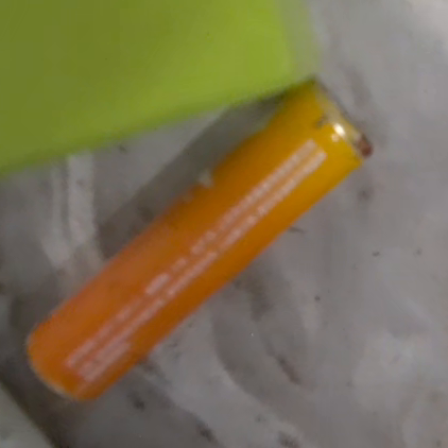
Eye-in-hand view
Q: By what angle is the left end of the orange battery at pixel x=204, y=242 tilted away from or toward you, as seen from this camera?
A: away from me by 21°
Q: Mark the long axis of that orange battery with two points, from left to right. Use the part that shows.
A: x=47, y=383 and x=346, y=114
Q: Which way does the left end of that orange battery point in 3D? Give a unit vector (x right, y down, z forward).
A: x=-0.72, y=0.62, z=0.31
